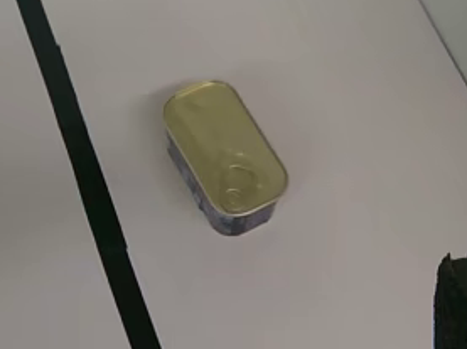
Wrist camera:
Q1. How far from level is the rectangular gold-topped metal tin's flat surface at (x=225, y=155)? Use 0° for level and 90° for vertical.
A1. 2°

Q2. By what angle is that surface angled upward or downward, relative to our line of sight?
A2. up by 25°

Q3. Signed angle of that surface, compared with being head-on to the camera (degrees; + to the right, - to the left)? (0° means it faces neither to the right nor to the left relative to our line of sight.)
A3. 3

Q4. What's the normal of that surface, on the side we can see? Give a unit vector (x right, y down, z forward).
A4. [0.06, -0.40, -0.91]

